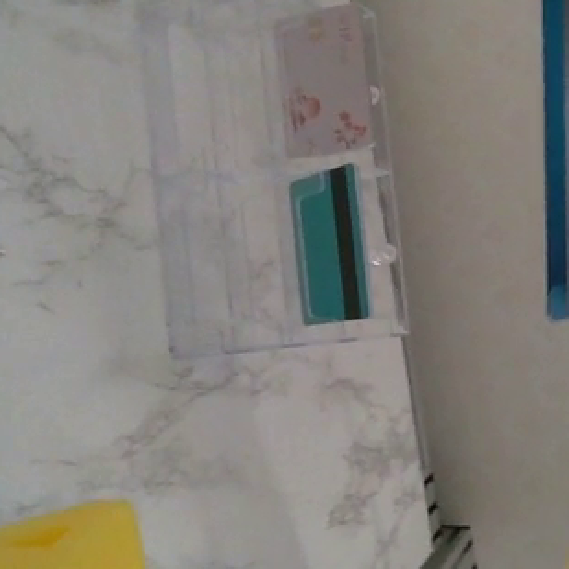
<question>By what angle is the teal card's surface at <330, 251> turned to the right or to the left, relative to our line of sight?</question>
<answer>left by 32 degrees</answer>
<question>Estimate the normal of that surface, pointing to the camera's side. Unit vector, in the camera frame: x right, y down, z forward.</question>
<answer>[-0.58, 0.03, -0.81]</answer>
